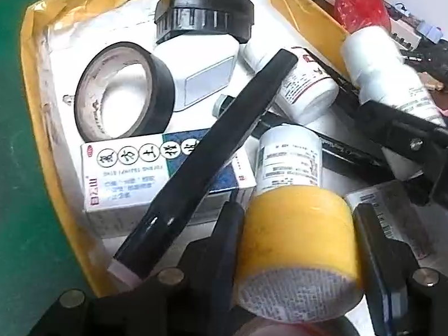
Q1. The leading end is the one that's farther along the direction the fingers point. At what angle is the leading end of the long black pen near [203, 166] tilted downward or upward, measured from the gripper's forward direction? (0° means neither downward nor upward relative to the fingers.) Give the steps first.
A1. Ends: upper [290, 52]; lower [122, 281]
Axis, lower to upper (right, down, forward): (0.50, -0.71, 0.50)
Fingers: (0.19, -0.40, 0.90)
Result: 27° upward.

